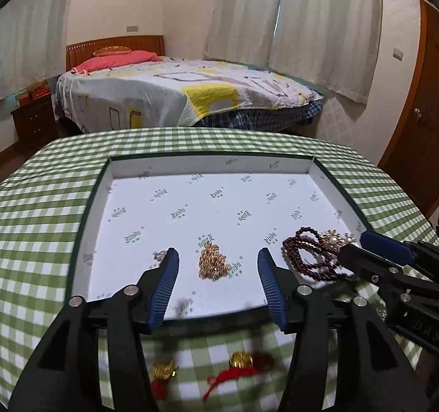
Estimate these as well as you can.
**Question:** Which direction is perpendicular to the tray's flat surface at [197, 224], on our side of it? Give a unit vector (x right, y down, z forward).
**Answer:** [0.12, -0.71, -0.70]

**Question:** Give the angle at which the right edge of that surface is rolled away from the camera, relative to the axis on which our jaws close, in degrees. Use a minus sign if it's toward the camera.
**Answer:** 6

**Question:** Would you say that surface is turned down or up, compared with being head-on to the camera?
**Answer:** Up

